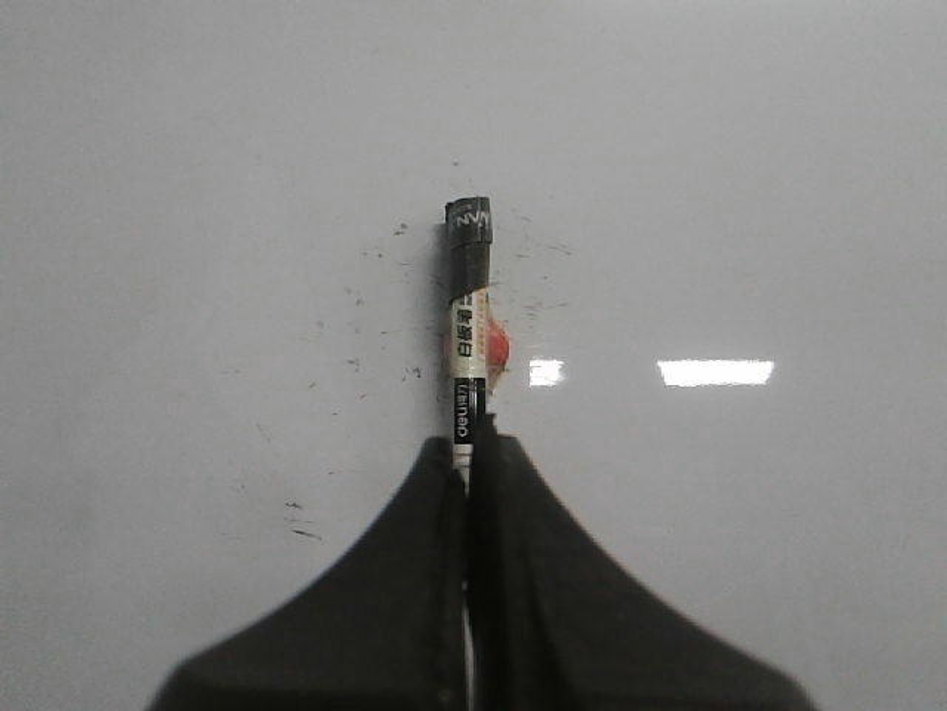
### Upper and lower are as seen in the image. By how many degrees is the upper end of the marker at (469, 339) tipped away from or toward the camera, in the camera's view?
0 degrees

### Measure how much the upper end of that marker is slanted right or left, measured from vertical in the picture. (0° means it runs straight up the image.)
right by 1 degree

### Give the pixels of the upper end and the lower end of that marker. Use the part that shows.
(470, 197) and (467, 482)

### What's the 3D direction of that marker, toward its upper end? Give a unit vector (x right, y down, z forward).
[0.01, -1.00, -0.02]

